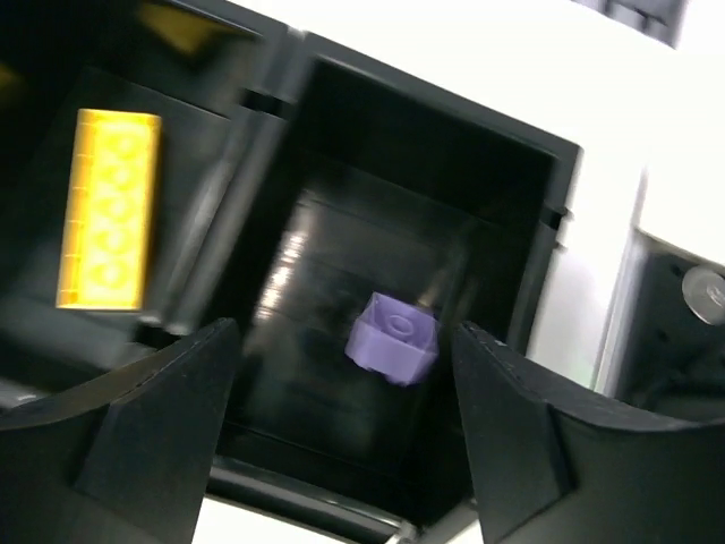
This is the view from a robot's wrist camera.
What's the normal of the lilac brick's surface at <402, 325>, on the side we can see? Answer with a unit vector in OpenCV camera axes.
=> x=0.14, y=-0.19, z=-0.97
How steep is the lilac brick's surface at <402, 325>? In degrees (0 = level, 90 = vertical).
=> 1°
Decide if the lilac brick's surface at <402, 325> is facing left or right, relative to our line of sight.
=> right
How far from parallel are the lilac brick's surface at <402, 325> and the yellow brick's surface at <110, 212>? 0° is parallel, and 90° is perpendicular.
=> 2°
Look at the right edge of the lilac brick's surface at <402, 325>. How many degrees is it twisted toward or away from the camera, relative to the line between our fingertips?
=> 8° away from the camera
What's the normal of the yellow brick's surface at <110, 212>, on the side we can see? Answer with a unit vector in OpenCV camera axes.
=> x=0.17, y=-0.16, z=-0.97
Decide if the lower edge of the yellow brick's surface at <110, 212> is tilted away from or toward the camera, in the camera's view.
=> toward the camera
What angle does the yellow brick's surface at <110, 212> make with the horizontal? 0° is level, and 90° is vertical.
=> 1°
